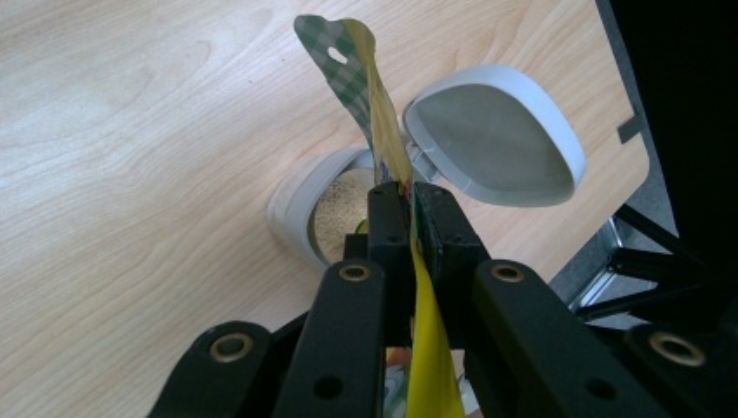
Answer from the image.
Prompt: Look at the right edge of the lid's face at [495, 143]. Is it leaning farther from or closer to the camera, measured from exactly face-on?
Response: closer to the camera

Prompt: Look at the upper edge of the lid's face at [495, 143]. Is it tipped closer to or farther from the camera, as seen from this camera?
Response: closer to the camera

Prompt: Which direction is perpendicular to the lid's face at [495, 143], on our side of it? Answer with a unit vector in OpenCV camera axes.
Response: [-0.60, 0.77, -0.22]

